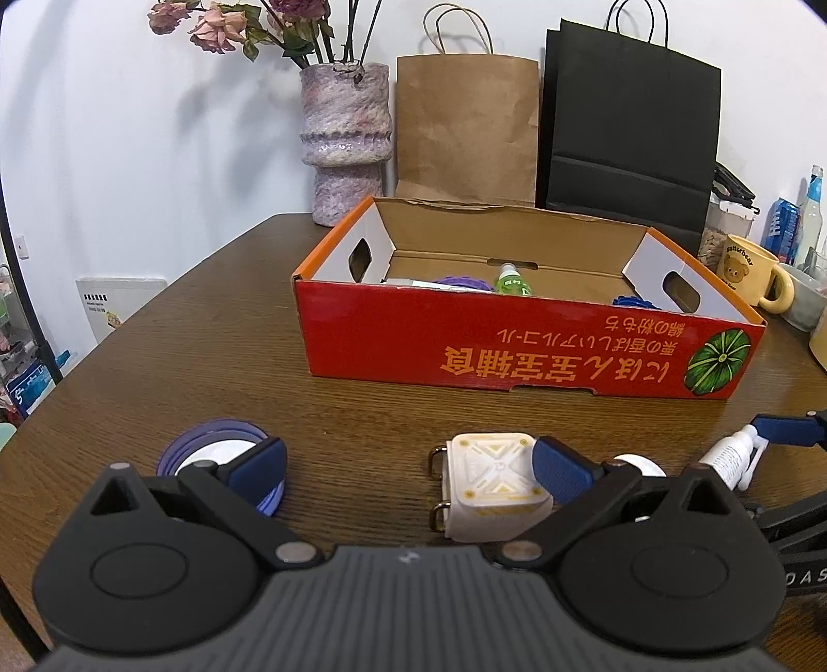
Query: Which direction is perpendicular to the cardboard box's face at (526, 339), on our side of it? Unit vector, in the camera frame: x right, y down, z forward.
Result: x=-0.09, y=0.58, z=-0.81
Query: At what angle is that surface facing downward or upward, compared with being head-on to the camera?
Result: 36° down
